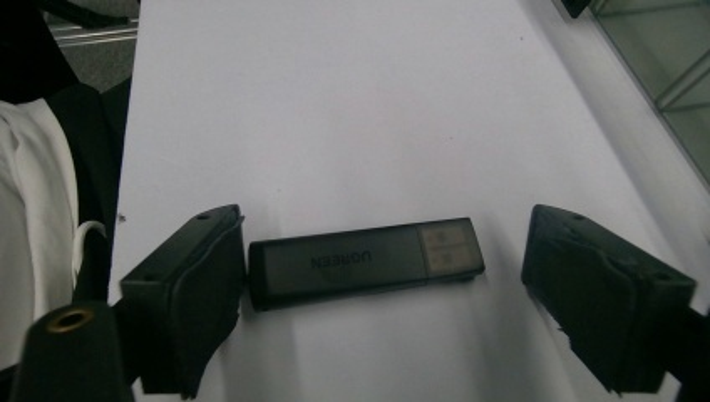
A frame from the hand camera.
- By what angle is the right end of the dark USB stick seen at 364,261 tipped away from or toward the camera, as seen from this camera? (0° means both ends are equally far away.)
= 6° away from the camera
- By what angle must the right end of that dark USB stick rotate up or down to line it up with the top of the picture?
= turn it 9° down
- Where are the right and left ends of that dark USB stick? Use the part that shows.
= 479,243 and 249,279
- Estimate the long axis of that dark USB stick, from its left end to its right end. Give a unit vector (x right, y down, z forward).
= (0.99, -0.14, 0.09)
